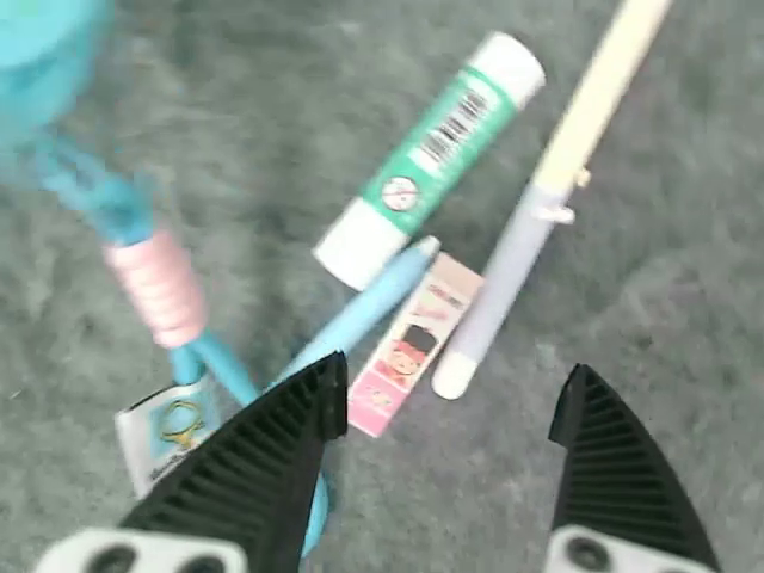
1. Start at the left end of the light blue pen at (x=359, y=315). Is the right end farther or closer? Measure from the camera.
closer
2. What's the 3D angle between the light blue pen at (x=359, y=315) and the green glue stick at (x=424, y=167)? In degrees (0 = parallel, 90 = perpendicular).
10 degrees
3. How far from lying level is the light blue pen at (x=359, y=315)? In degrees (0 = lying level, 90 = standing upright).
2 degrees
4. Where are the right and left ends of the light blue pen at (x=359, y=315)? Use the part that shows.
(x=440, y=244) and (x=274, y=388)
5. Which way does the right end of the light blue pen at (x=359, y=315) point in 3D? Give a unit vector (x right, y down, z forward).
(0.74, -0.65, -0.16)
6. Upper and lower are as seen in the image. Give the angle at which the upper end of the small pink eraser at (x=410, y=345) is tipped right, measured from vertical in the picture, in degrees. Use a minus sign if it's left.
35
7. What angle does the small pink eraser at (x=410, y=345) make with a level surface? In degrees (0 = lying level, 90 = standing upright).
3 degrees
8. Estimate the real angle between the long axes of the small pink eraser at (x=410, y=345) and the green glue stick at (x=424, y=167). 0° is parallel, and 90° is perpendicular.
6 degrees
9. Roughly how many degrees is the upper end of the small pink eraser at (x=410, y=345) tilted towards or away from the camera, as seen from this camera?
towards by 8 degrees
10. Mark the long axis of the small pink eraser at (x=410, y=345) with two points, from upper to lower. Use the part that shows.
(x=465, y=266) and (x=355, y=427)
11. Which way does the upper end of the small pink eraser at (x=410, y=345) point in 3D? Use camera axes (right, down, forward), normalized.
(0.56, -0.83, -0.08)
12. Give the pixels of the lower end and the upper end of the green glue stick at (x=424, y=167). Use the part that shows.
(x=333, y=274) and (x=525, y=47)
